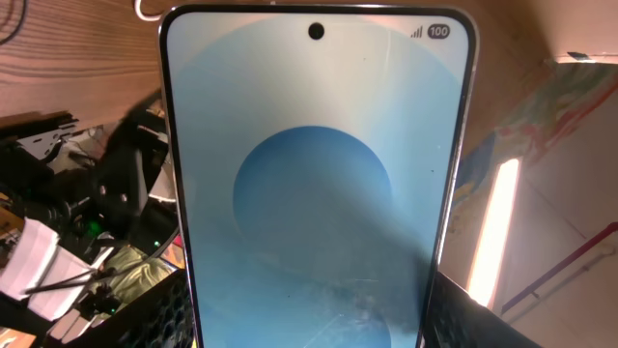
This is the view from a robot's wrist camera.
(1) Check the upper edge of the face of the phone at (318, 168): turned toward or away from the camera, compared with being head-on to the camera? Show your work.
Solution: Normal (right, down, forward): [-0.02, 0.30, -0.95]
Result: Toward the camera
